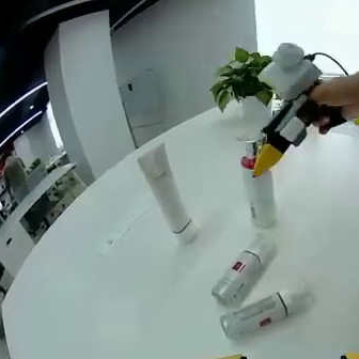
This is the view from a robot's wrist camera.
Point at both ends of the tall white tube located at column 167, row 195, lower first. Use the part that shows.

column 189, row 240 and column 149, row 149

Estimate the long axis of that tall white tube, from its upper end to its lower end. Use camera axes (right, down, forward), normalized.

(0.36, 0.86, 0.37)

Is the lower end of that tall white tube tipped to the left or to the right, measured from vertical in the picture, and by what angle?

24° to the right.

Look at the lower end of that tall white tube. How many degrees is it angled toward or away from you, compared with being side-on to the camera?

25° away from me.

